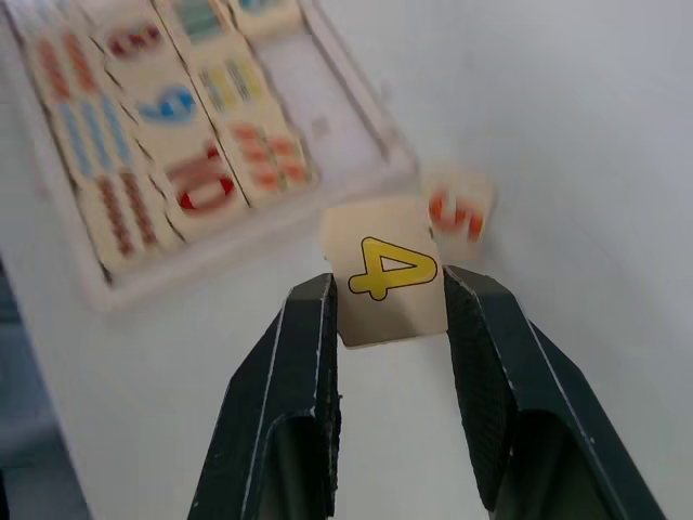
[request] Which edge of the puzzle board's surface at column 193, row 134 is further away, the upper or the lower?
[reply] Upper
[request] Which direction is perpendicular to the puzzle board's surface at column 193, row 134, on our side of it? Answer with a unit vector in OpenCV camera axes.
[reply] (0.05, -0.30, -0.95)
